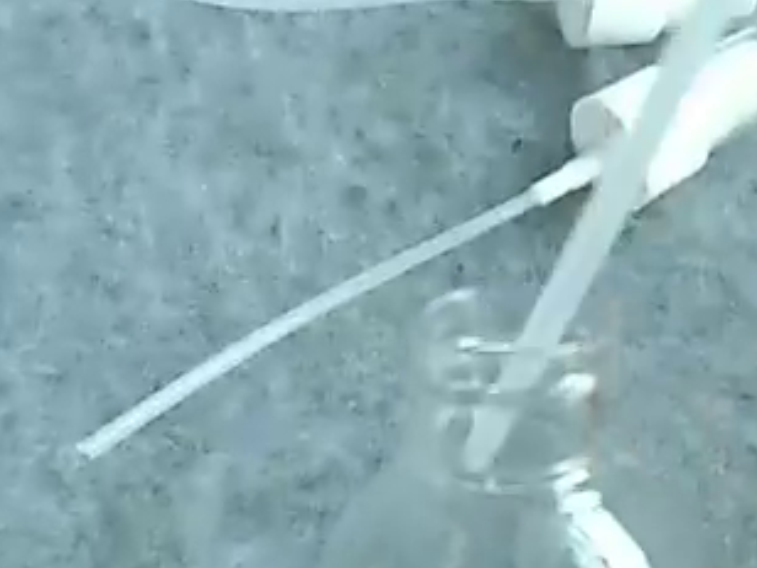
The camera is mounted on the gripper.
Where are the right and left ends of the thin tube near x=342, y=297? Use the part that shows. x=594, y=161 and x=73, y=443
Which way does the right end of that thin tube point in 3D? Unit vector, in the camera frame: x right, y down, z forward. (0.85, -0.47, 0.26)
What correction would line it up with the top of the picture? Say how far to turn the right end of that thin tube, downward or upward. turn it 28° downward
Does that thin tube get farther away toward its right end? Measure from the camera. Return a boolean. true
